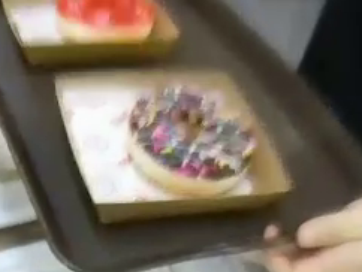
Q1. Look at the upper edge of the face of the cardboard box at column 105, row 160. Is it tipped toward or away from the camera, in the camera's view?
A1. Away from the camera

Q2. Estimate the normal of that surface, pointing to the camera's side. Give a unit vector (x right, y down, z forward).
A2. x=0.17, y=-0.73, z=-0.66

